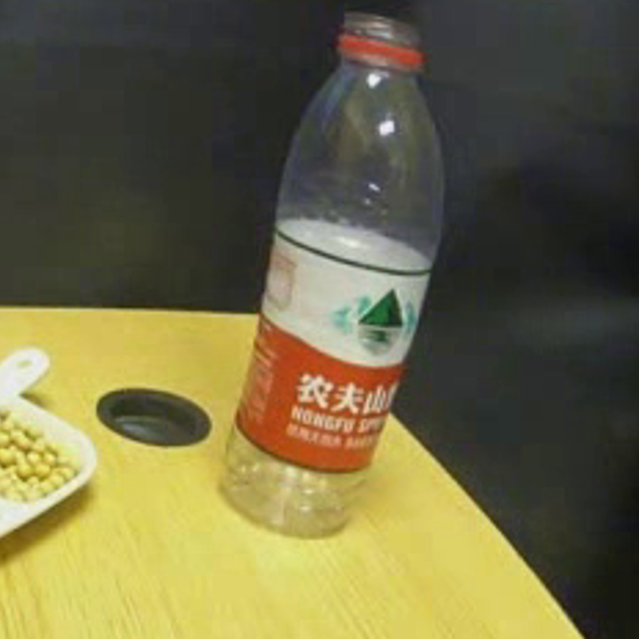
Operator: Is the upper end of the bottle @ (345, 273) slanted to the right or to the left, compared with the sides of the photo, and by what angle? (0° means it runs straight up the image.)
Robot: 11° right.
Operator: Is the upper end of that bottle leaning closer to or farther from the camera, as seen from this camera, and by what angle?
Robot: 6° closer.
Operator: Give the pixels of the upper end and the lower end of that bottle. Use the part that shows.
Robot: (375, 14) and (271, 528)
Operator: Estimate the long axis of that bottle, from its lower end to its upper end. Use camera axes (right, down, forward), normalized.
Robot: x=0.25, y=-0.96, z=-0.16
